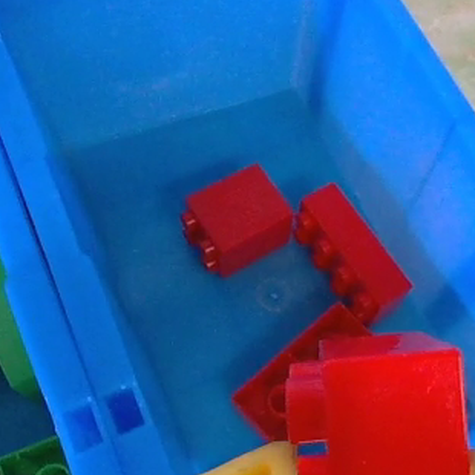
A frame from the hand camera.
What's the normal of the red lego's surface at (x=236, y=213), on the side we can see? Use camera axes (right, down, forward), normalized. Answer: x=0.01, y=-0.40, z=-0.92
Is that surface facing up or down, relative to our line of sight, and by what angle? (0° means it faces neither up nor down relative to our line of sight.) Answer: 26° up
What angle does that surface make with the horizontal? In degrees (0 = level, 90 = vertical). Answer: 2°
